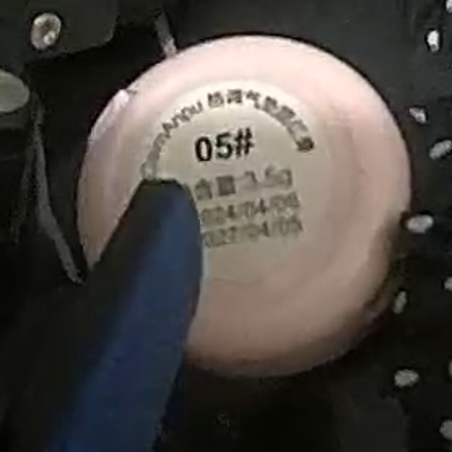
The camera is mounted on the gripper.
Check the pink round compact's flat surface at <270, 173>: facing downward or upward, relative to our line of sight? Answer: Up
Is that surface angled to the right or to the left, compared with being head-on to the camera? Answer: Left
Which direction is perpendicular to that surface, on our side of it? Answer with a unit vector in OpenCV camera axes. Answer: (-0.25, -0.28, -0.93)
